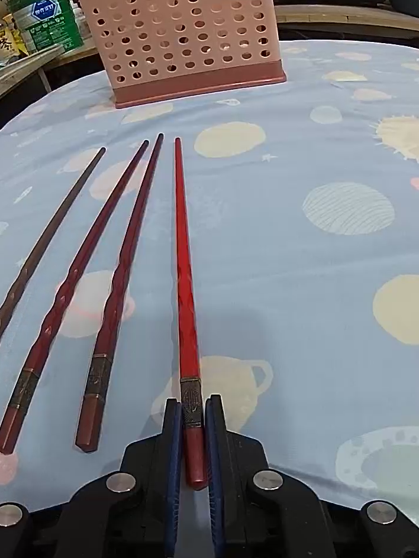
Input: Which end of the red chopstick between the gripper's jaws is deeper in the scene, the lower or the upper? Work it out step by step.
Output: Ends: upper (177,137); lower (196,489)
Axis, lower to upper (right, down, forward): x=-0.08, y=-0.71, z=0.70
Result: Upper.
